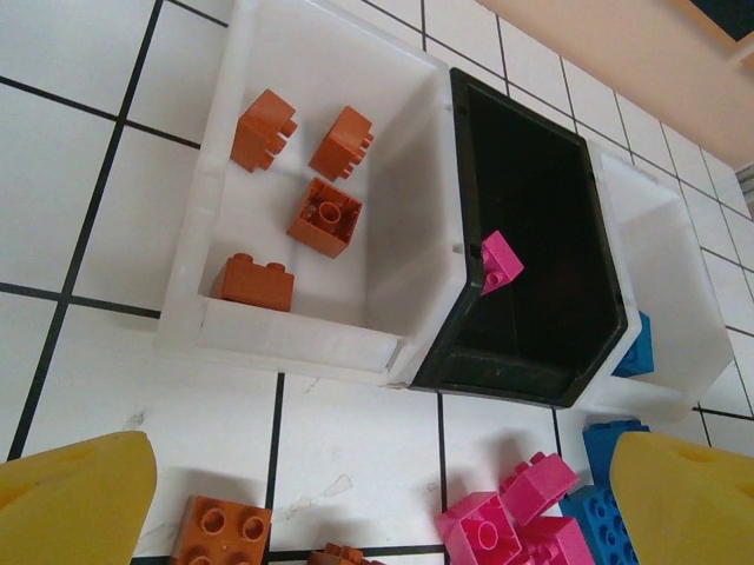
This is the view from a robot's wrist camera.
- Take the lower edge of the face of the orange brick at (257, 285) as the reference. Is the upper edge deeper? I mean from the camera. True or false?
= True.
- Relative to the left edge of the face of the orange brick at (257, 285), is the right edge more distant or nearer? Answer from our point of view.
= More distant.
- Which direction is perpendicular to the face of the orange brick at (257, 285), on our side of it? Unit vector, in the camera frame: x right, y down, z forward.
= (0.47, -0.35, -0.81)
